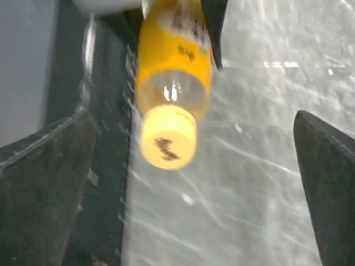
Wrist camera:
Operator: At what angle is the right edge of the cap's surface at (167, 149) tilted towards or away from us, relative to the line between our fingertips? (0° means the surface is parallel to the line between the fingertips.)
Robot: 4° away.
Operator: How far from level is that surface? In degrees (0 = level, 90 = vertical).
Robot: 41°.
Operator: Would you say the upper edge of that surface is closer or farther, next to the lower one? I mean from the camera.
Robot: Closer.
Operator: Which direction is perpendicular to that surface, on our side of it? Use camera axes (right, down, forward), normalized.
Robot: [-0.01, 0.57, -0.82]
